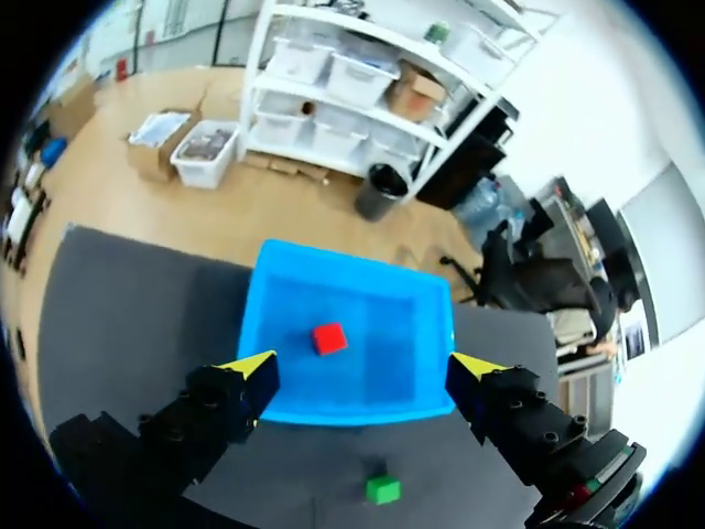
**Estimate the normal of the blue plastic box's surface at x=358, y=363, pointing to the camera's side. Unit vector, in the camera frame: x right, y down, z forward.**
[0.35, -0.40, -0.84]

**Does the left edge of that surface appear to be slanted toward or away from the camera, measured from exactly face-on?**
toward

